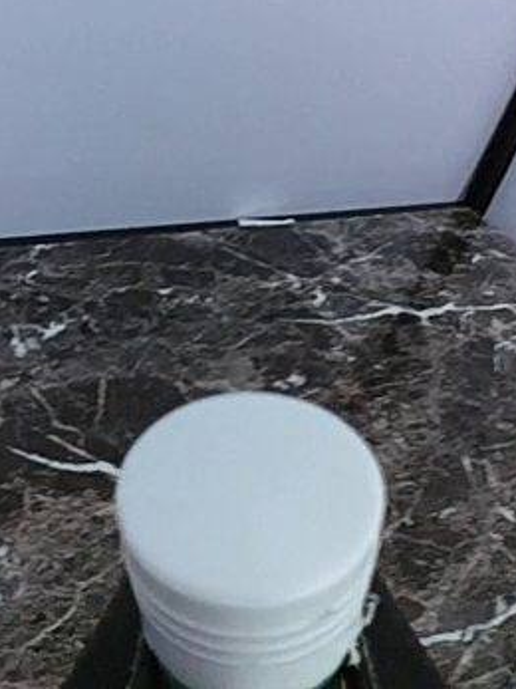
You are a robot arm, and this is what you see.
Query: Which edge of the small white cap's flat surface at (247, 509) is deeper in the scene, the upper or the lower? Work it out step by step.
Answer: Normal (right, down, forward): [0.01, -0.70, -0.72]
Result: Upper
